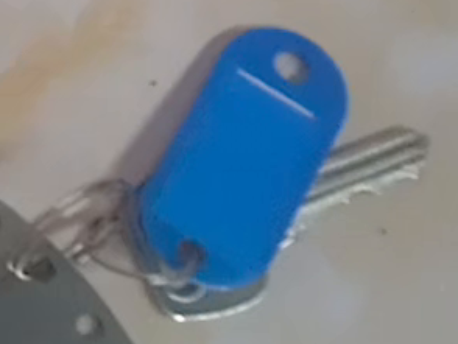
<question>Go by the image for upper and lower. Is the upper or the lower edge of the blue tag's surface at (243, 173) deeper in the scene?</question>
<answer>upper</answer>
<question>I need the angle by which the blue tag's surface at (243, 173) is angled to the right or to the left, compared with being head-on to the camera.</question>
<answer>23° right</answer>
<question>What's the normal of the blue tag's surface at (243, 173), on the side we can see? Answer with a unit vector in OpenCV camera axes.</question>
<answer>(0.37, -0.21, -0.91)</answer>
